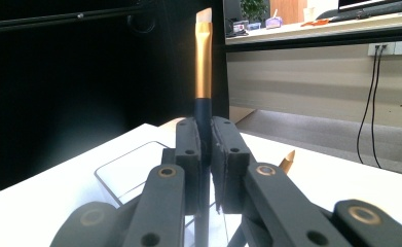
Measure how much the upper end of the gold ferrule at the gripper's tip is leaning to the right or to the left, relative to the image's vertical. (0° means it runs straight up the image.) right by 1 degree
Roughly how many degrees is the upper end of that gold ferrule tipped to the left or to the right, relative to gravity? right by 8 degrees
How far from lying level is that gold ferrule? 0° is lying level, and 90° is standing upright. 65 degrees
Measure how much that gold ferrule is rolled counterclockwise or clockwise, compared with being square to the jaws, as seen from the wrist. 0 degrees
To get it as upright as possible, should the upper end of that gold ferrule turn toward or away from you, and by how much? turn it toward me by 24 degrees
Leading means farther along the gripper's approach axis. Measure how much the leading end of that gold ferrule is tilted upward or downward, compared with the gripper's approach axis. up by 72 degrees
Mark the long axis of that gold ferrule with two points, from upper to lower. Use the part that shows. (204, 22) and (203, 98)
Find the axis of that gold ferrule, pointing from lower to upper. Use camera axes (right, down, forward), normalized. (0.01, -1.00, 0.00)
